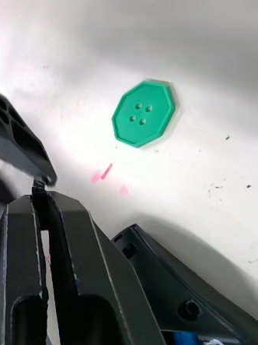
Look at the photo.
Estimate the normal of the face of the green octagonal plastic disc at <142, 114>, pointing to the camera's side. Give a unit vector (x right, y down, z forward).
x=-0.57, y=-0.18, z=-0.80
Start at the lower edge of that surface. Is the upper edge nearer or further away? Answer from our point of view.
further away
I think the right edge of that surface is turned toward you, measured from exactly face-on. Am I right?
yes
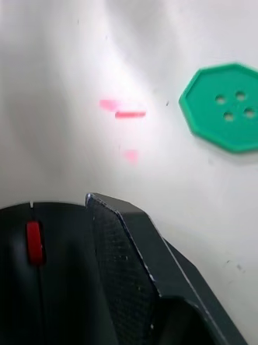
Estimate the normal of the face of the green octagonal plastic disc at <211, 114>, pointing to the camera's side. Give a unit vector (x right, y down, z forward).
x=0.22, y=-0.37, z=-0.90
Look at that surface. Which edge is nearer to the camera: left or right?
the left edge
